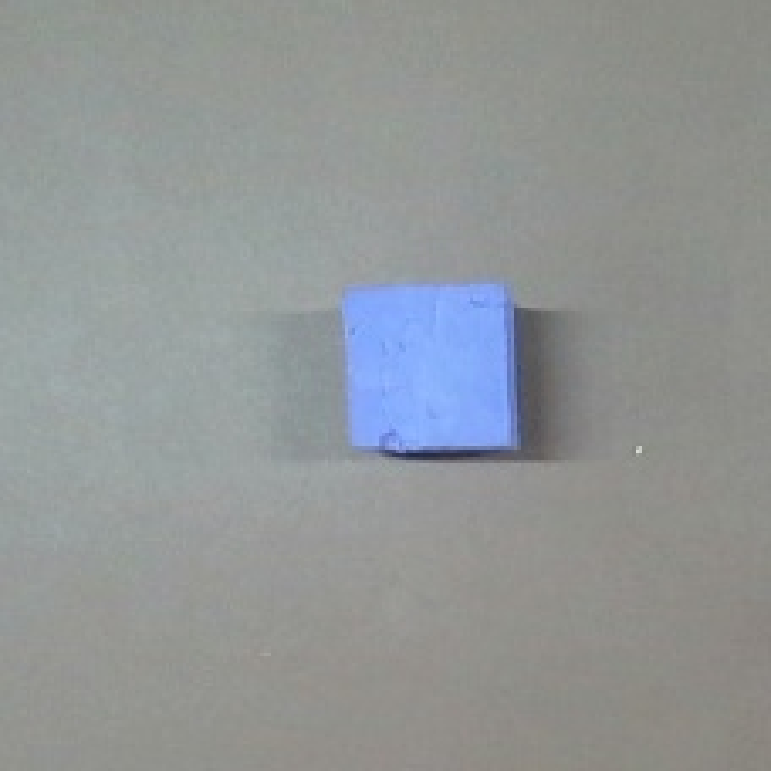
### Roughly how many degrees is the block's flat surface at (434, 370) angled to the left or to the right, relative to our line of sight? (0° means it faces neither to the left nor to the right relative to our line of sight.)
7 deg to the left

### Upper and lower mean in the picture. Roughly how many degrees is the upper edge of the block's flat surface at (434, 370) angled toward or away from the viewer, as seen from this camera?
3 deg away from the viewer

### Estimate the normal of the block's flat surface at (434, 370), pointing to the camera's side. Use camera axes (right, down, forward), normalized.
x=-0.16, y=-0.04, z=-0.99

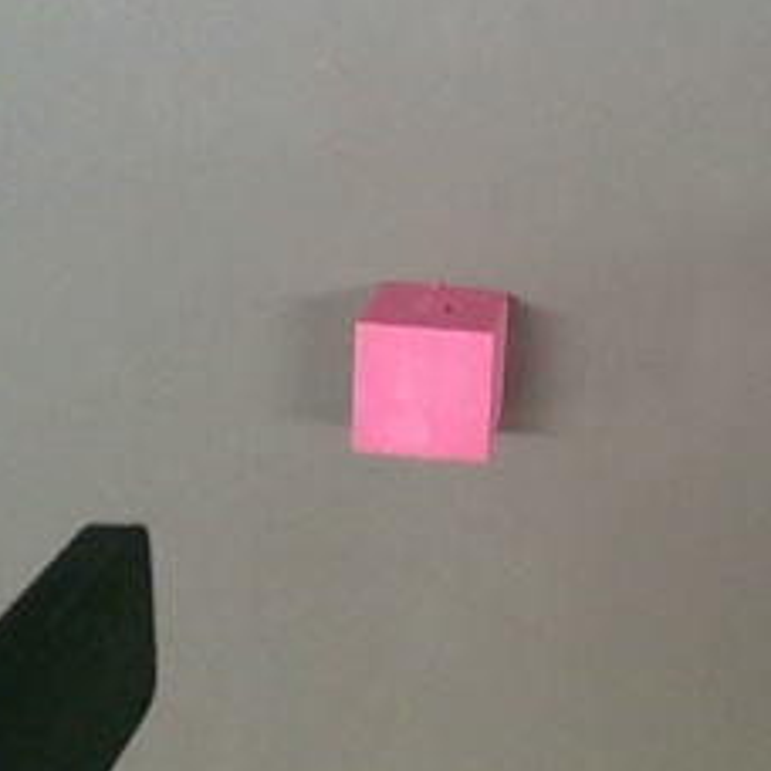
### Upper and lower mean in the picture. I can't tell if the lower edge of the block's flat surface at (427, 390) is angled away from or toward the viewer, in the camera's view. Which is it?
Away from the viewer

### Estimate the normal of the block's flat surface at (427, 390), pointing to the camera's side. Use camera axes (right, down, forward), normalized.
x=-0.20, y=0.35, z=-0.92

